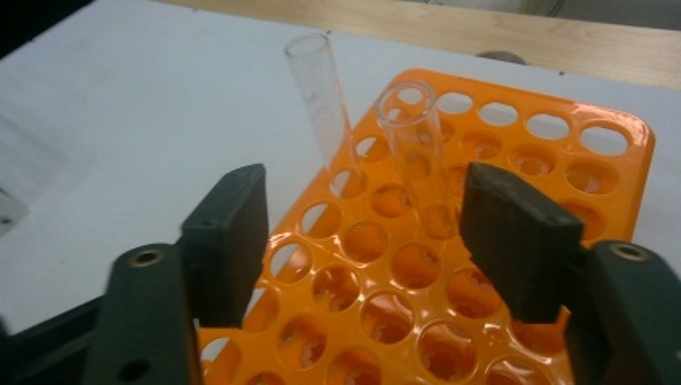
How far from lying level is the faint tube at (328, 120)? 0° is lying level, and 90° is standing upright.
86°

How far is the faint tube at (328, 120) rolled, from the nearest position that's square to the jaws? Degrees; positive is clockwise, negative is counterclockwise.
-16

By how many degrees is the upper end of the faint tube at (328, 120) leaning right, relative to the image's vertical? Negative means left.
-18

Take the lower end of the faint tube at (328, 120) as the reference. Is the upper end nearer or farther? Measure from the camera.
nearer

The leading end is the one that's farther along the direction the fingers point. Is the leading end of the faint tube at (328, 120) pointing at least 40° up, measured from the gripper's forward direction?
no

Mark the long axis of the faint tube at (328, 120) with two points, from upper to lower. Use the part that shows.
(301, 36) and (352, 196)

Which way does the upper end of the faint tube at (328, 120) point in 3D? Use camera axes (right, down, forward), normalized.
(-0.22, -0.61, -0.76)

